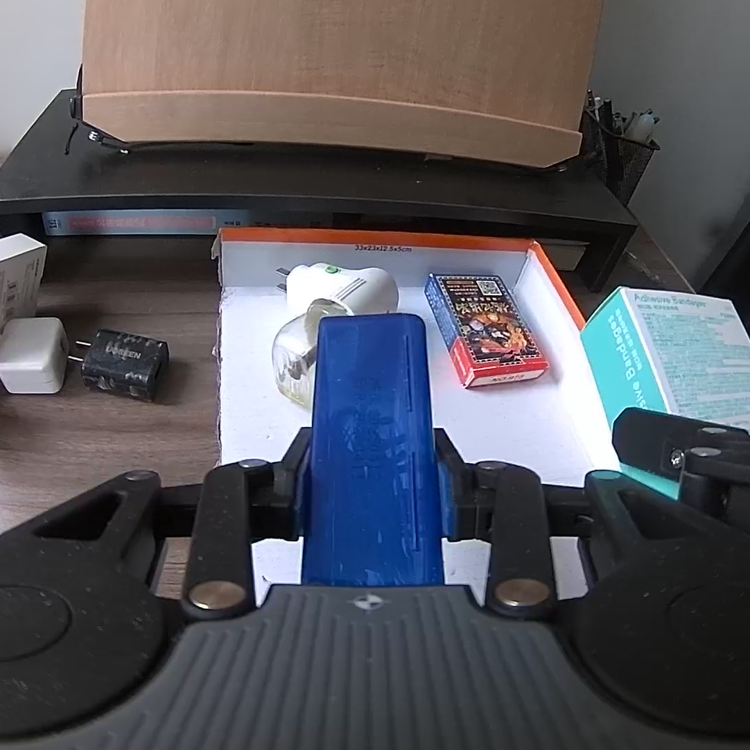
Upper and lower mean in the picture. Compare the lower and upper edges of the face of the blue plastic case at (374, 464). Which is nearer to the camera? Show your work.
Normal (right, down, forward): (-0.02, -0.55, -0.83)
Result: The lower edge

